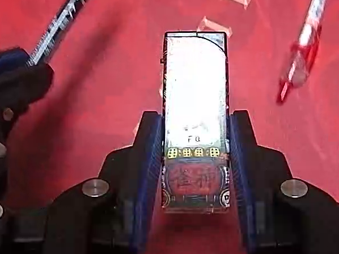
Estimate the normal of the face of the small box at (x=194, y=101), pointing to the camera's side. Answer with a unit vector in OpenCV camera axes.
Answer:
[-0.08, -0.16, -0.98]
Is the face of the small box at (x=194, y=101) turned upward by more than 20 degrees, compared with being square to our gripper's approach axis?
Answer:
Yes.
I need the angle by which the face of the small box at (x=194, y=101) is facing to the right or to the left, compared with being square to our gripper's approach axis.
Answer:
To the left by 1 degree.
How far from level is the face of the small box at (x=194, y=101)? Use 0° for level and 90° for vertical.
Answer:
6 degrees.
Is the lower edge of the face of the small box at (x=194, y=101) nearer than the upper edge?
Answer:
Yes.
